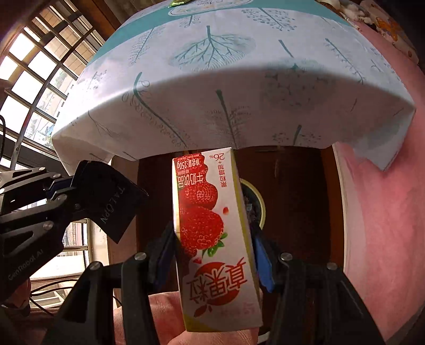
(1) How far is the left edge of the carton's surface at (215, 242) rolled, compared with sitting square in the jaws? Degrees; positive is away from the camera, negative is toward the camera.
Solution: 8
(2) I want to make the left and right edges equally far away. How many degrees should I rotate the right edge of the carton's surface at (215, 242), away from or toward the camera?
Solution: turn it 7 degrees away from the camera
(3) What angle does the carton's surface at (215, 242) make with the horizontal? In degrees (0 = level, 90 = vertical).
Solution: 14 degrees
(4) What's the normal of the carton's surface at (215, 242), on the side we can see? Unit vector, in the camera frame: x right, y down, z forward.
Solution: x=-0.14, y=-0.48, z=-0.86
